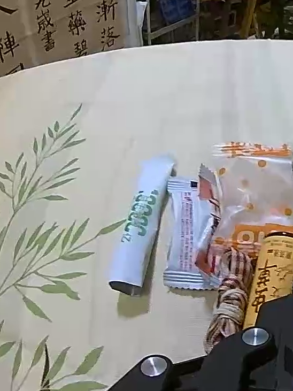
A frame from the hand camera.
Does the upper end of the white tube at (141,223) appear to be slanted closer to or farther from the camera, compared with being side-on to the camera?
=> farther
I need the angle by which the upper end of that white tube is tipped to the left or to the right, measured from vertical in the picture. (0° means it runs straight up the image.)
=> 16° right
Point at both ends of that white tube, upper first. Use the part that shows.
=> (164,154) and (124,294)
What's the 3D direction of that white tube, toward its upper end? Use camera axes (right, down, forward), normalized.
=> x=0.25, y=-0.71, z=0.66
